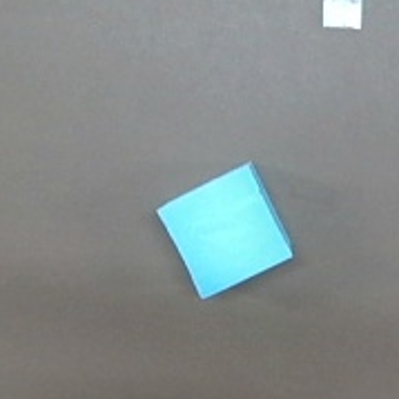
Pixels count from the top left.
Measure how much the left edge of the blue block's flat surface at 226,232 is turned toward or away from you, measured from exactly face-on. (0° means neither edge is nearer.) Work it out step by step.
Normal (right, down, forward): x=-0.14, y=0.05, z=-0.99
Result: away by 6°
